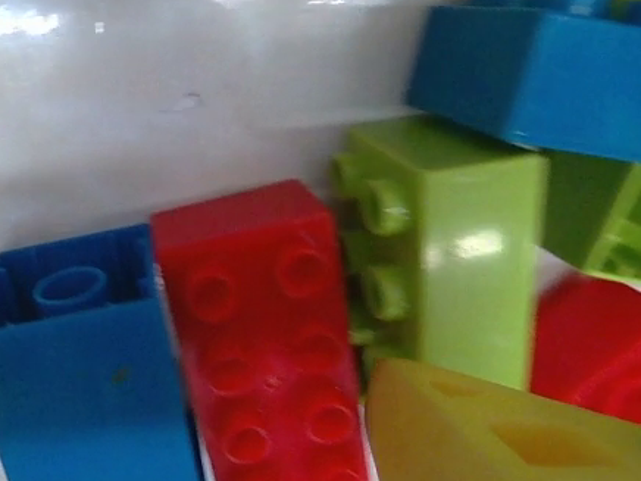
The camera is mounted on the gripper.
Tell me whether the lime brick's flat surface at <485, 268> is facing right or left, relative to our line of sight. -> right
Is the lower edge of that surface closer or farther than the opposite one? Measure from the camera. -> farther
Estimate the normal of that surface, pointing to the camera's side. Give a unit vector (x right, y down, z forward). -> (0.29, 0.42, -0.86)
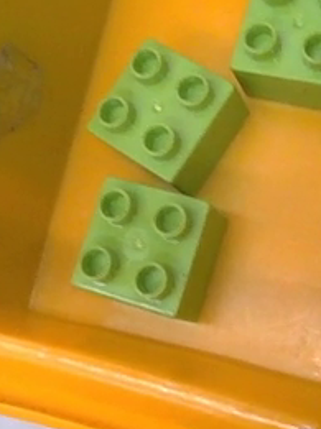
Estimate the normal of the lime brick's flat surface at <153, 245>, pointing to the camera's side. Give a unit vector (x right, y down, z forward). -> (-0.31, -0.21, -0.93)
